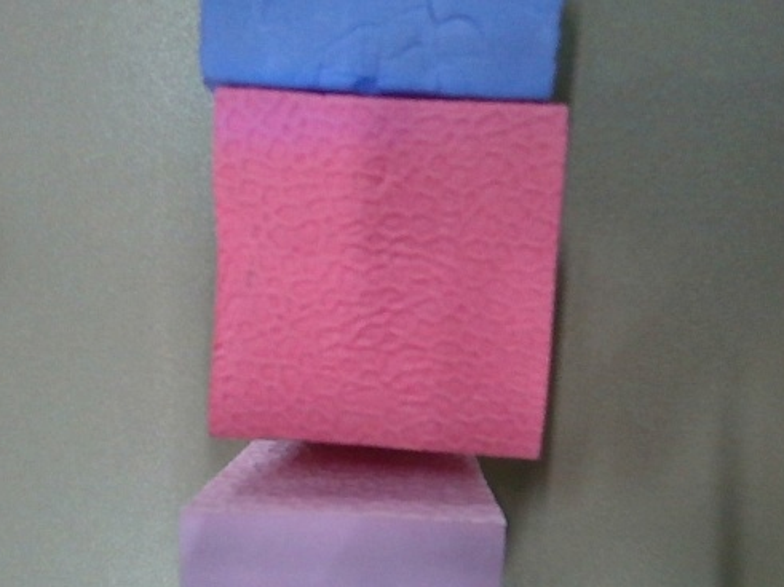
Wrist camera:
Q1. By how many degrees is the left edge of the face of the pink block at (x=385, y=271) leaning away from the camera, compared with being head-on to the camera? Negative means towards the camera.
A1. -1

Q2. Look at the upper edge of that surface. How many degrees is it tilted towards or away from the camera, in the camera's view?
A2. away by 2°

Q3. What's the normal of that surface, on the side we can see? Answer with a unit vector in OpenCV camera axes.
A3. (0.02, -0.01, -1.00)

